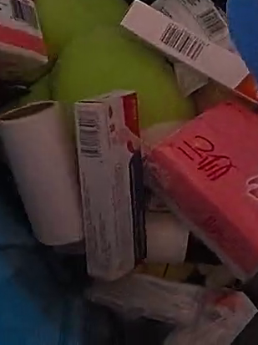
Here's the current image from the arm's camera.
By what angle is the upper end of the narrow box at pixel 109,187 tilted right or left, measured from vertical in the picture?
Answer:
Left by 5 degrees
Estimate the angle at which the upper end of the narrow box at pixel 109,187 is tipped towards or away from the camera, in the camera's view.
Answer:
Towards by 19 degrees
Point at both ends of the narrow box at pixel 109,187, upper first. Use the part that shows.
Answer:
100,93 and 115,280
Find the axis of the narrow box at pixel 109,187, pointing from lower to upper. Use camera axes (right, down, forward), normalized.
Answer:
x=-0.10, y=-0.95, z=-0.29
